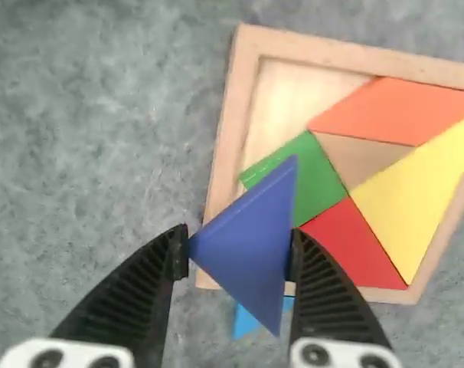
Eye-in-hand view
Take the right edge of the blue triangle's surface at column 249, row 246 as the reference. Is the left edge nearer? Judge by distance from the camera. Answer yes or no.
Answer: yes
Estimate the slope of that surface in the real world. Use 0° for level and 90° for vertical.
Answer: 12 degrees
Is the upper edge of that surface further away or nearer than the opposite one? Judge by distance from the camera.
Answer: nearer
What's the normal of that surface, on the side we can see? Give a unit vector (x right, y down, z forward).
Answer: x=0.19, y=0.21, z=-0.96
